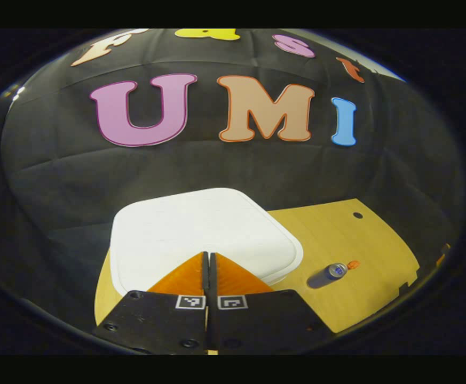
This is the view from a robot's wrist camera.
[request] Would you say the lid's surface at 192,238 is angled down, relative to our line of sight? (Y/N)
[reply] N
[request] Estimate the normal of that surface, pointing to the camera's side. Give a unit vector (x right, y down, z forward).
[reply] x=0.02, y=-0.86, z=-0.52
